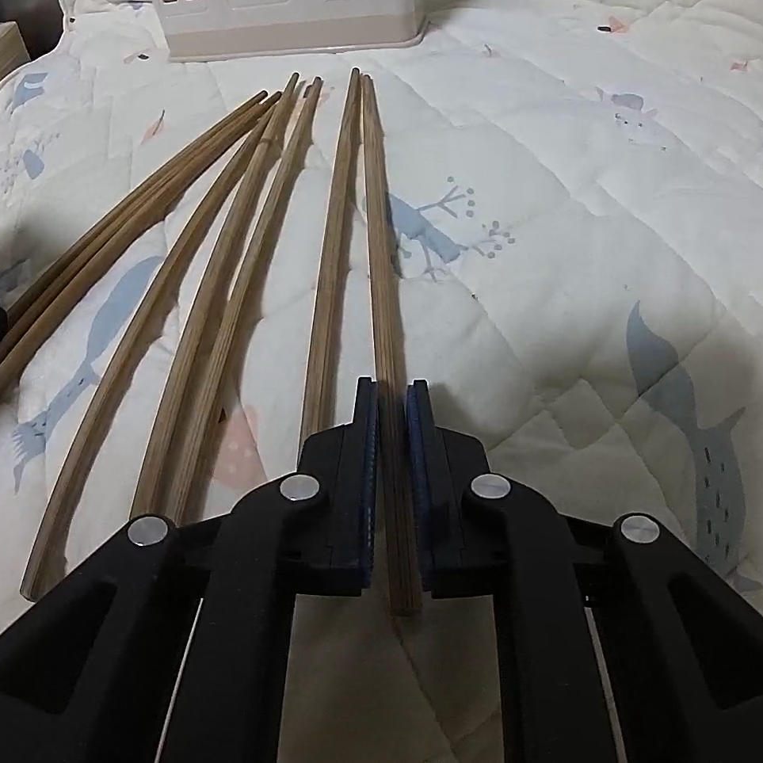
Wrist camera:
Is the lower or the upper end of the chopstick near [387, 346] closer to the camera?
lower

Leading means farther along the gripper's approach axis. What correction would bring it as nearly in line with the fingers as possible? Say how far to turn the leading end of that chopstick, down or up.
turn it down by 35°

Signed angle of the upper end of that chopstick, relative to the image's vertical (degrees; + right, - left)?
-4

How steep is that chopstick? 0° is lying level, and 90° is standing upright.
0°

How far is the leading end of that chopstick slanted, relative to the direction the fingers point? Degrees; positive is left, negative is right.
4

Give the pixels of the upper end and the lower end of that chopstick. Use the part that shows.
[369, 74] and [406, 615]

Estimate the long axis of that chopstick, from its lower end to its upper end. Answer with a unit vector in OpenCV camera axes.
[-0.05, -0.88, 0.46]

